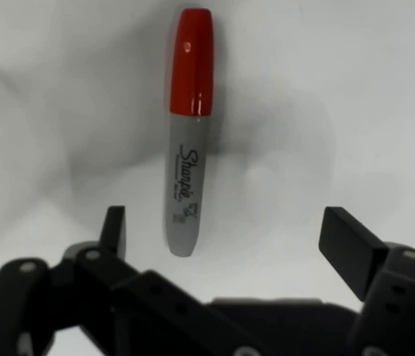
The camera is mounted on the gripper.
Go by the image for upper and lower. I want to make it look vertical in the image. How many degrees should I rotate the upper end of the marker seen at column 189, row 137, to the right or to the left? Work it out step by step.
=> Ends: upper column 199, row 8; lower column 179, row 256
Result: turn it 4° left
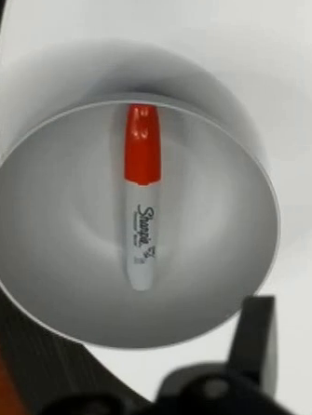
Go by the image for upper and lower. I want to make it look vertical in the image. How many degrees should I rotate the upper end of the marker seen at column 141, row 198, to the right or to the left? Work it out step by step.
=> Ends: upper column 143, row 104; lower column 140, row 290
Result: turn it 1° left
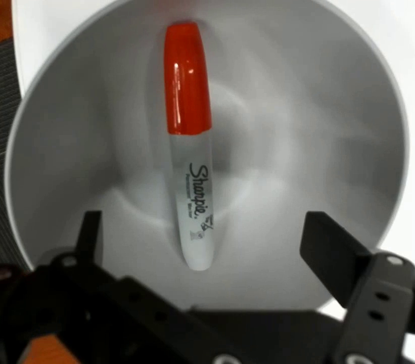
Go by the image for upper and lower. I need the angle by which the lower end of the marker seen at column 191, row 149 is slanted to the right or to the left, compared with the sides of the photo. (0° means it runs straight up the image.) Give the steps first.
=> Ends: lower column 198, row 270; upper column 184, row 22
Result: 3° right
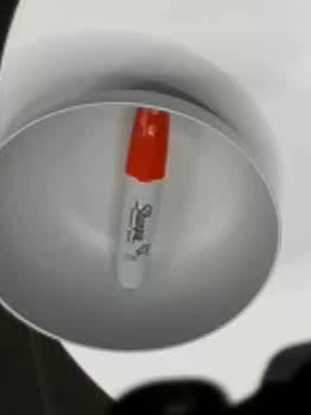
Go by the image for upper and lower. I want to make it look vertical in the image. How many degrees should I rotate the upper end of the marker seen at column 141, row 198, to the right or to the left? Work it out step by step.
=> Ends: upper column 153, row 109; lower column 129, row 288
Result: turn it 7° left
